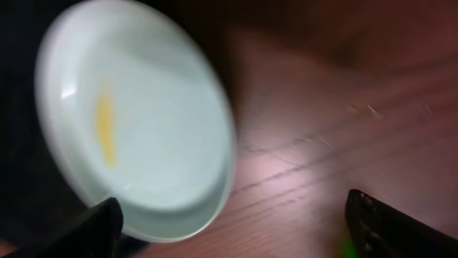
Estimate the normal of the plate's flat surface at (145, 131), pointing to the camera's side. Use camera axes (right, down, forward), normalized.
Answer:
[-0.20, 0.32, -0.92]
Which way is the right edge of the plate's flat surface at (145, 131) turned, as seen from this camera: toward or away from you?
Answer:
Toward me
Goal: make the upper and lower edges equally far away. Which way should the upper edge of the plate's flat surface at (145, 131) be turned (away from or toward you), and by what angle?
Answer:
Turn it 23° away from me
